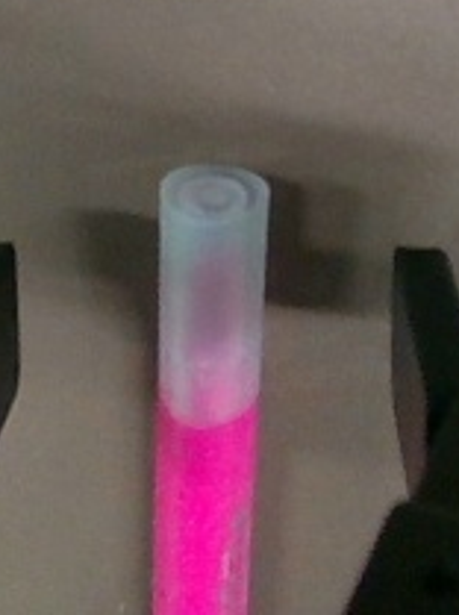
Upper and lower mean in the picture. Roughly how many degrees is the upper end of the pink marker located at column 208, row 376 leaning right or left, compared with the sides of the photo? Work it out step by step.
Ends: upper column 218, row 167; lower column 196, row 614
Result: 3 degrees right

